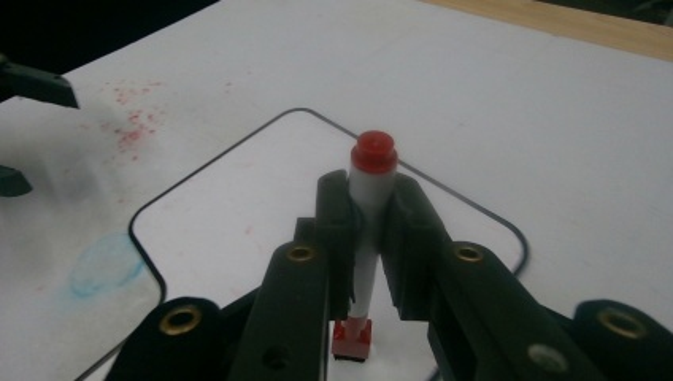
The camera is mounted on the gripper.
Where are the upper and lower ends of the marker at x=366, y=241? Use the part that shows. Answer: x=376, y=130 and x=356, y=361
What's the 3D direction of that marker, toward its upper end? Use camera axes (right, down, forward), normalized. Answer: x=0.03, y=-0.87, z=-0.50
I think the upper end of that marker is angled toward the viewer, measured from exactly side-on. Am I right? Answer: yes
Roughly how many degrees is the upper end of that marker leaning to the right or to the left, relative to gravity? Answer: to the right by 11 deg
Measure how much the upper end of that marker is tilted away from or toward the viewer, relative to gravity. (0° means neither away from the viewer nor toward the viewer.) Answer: away from the viewer by 20 deg
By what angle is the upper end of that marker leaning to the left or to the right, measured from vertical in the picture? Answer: to the right by 5 deg
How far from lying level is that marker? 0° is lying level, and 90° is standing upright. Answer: 68 deg
